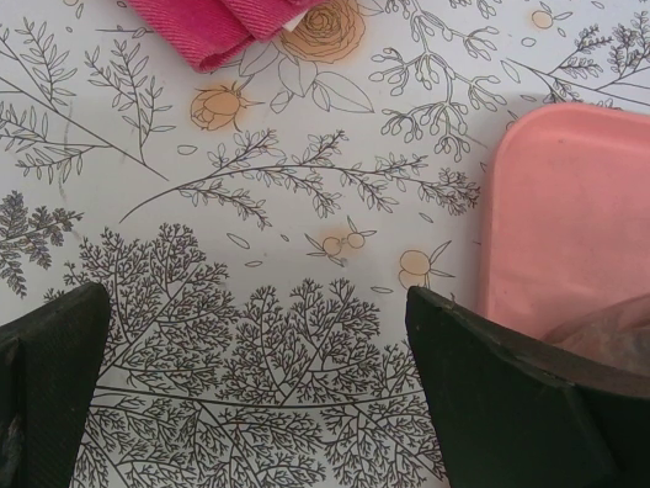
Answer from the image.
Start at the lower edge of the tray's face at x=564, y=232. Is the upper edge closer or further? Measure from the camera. further
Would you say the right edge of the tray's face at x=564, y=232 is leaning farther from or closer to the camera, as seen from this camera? farther from the camera
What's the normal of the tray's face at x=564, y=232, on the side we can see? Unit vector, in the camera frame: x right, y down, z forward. (0.23, -0.21, -0.95)
